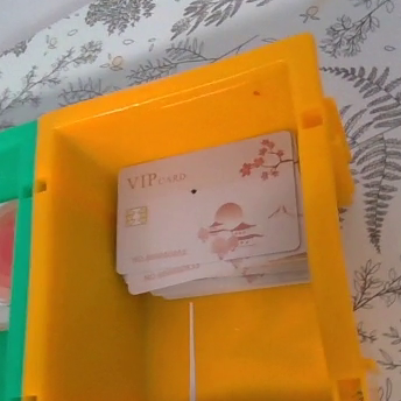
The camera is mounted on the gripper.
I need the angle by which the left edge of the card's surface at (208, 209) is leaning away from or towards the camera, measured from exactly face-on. 22° away
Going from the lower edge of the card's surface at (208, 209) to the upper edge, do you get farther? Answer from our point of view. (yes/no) Yes
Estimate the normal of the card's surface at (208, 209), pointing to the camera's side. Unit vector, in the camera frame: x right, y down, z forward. (-0.37, -0.33, -0.87)
